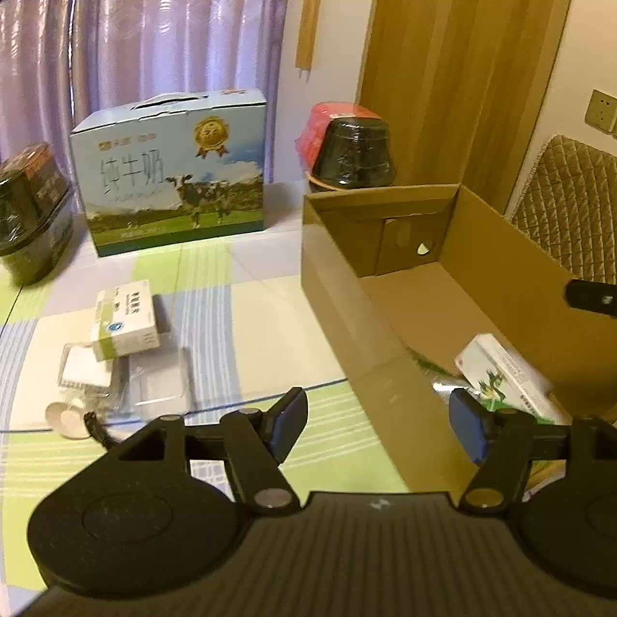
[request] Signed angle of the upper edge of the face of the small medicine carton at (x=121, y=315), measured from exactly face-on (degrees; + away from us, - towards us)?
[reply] 63
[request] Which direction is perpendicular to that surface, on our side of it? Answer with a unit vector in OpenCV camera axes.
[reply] x=0.00, y=-0.87, z=-0.49
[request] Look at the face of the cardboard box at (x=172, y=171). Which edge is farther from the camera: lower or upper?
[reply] lower
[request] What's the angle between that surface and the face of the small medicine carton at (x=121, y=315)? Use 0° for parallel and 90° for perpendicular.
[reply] 76°
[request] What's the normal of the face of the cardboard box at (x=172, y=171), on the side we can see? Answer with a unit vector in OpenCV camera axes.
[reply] x=0.26, y=0.68, z=-0.69
